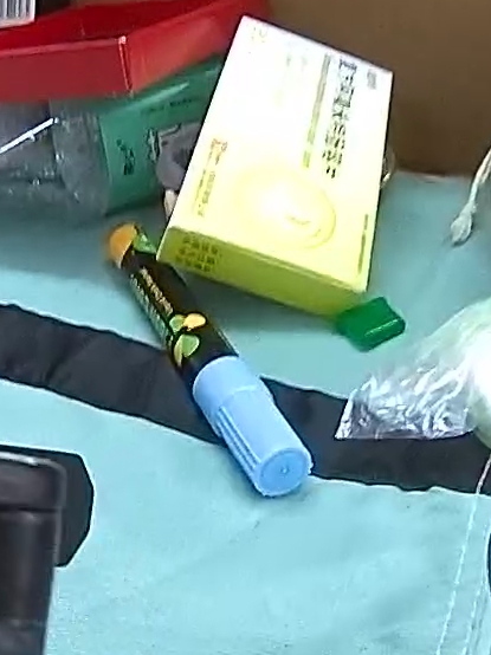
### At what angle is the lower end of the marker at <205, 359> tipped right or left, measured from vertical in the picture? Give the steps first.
Ends: lower <295, 490>; upper <115, 228>
Result: 35° right.

